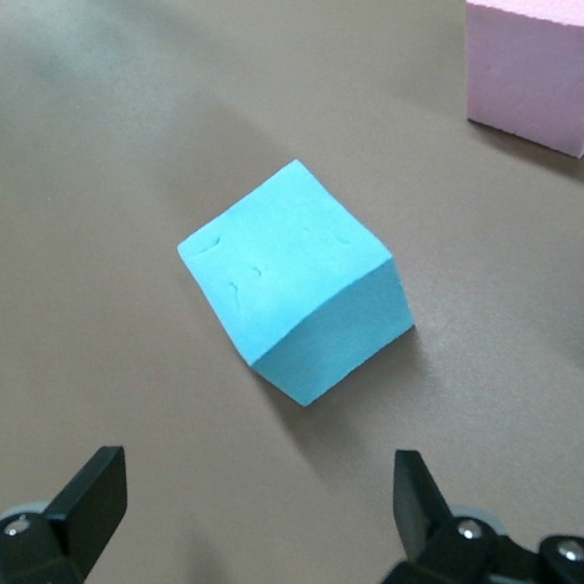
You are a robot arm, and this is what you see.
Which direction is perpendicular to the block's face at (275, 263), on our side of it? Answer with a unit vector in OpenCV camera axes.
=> [-0.31, -0.44, -0.84]
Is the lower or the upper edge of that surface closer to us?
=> lower
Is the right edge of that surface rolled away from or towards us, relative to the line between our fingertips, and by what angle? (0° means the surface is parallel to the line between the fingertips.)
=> towards by 18°
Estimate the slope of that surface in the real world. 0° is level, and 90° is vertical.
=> 0°
